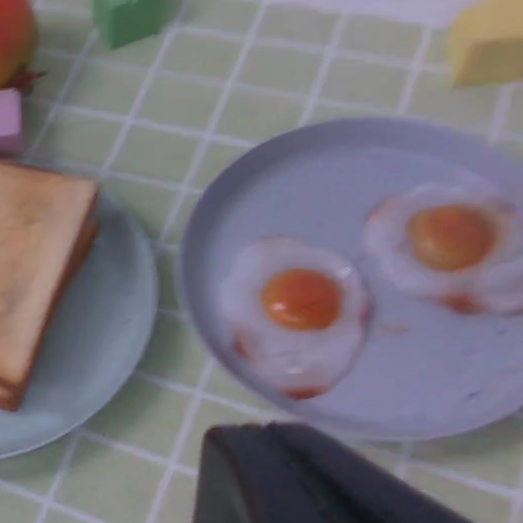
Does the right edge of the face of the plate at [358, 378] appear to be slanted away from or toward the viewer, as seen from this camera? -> away
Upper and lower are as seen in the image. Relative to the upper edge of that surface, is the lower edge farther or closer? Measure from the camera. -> closer
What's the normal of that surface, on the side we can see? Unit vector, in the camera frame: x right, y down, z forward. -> [0.13, -0.53, -0.84]
